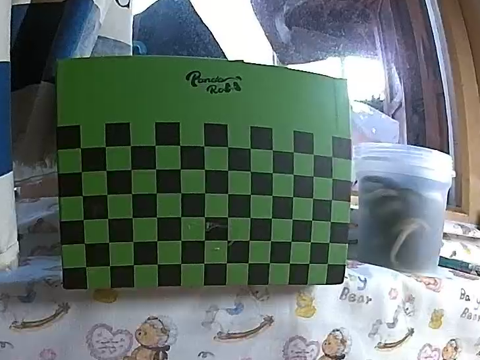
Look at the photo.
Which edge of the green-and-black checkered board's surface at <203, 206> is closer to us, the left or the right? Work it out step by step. Normal (right, down, forward): (0.29, 0.00, -0.96)
Result: The left edge
